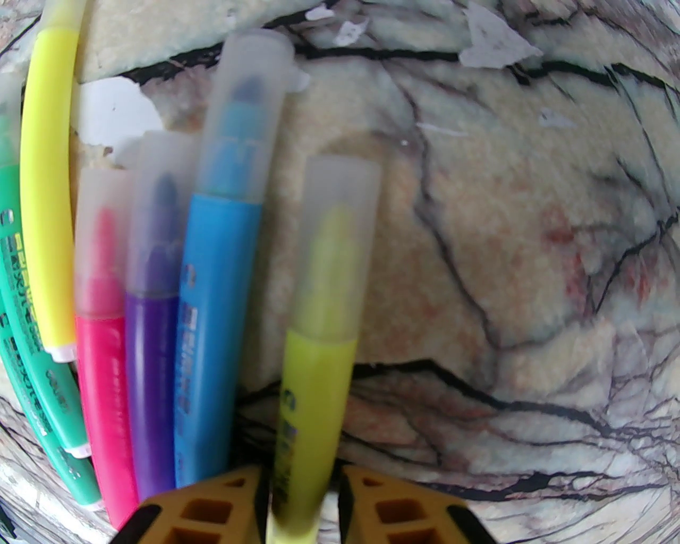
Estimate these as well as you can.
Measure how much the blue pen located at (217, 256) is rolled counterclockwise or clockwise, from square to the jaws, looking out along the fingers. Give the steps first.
Ends: upper (262, 28); lower (201, 489)
Axis, lower to upper (right, down, forward): x=0.19, y=-0.97, z=-0.15
Fingers: x=-0.08, y=-0.45, z=0.89
Result: 11 deg CW

